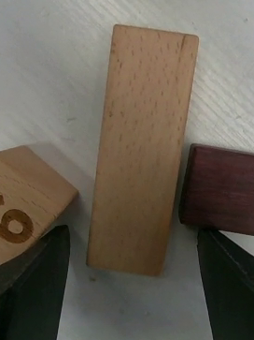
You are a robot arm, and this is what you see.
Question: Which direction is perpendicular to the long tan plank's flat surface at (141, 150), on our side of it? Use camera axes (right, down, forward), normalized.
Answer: (-0.06, 0.16, -0.99)

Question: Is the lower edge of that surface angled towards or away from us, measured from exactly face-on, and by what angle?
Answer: 6 degrees away

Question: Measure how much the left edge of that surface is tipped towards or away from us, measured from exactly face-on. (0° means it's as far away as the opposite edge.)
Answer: 1 degree away

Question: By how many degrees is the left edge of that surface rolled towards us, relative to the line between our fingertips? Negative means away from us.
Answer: -1

